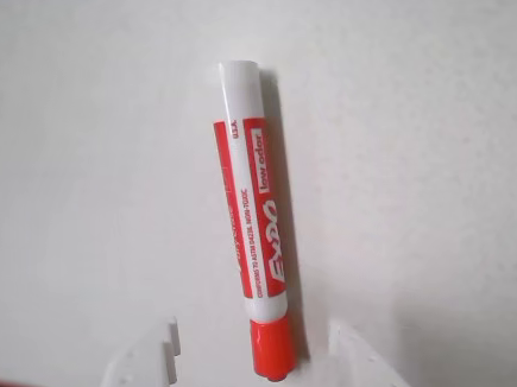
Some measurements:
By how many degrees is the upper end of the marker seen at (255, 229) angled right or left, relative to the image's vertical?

8° left

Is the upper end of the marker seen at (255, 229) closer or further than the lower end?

closer

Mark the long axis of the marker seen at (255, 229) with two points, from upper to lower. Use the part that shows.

(231, 61) and (276, 381)

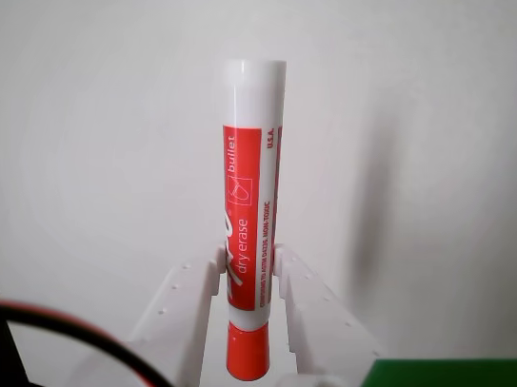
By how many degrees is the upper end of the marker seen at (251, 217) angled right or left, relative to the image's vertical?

1° right

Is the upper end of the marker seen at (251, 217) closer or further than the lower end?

closer

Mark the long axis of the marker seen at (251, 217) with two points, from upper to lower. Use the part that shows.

(254, 60) and (247, 380)

